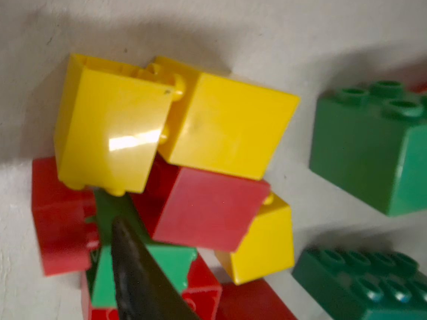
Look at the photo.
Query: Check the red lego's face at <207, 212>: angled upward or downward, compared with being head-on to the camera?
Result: Down
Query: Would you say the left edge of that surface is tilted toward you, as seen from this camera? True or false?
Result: True
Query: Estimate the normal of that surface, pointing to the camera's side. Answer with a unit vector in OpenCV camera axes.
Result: [0.52, 0.49, -0.70]
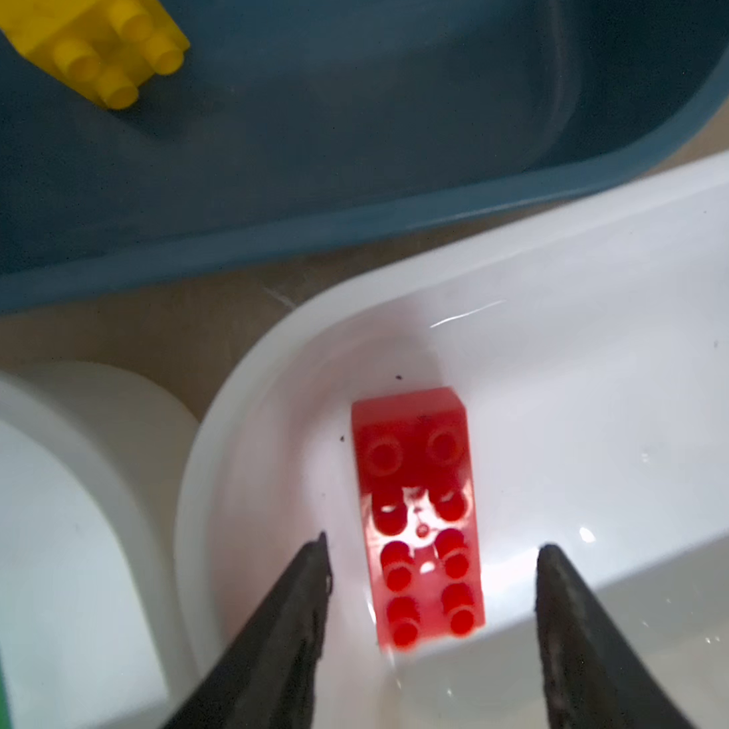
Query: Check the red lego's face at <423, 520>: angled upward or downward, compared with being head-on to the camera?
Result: Down
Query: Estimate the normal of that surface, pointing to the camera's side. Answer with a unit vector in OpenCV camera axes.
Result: [-0.03, 0.15, -0.99]
